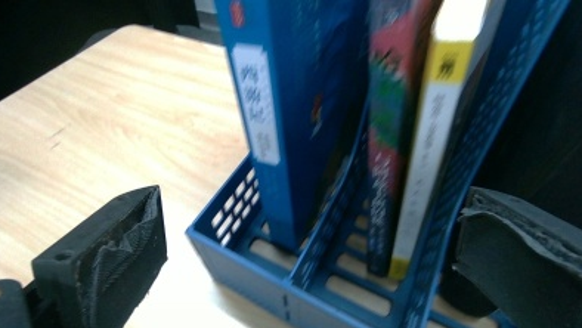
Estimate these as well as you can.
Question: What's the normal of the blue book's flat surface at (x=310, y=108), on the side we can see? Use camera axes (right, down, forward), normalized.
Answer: [0.86, 0.34, -0.38]

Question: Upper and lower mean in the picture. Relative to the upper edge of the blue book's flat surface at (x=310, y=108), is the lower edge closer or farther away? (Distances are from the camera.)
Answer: Farther away.

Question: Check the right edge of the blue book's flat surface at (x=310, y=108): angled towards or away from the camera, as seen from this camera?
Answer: Away from the camera.

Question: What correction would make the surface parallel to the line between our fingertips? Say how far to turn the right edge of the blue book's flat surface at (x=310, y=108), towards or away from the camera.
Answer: Turn it towards the camera by 58 degrees.

